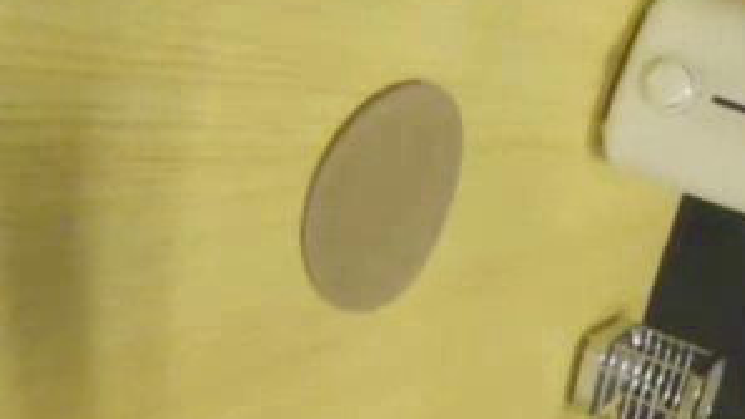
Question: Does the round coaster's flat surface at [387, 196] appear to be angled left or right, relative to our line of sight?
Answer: right

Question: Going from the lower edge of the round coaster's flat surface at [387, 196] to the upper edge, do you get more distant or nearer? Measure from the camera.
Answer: nearer

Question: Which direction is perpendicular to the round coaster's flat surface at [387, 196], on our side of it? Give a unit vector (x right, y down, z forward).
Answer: x=0.74, y=0.31, z=-0.60

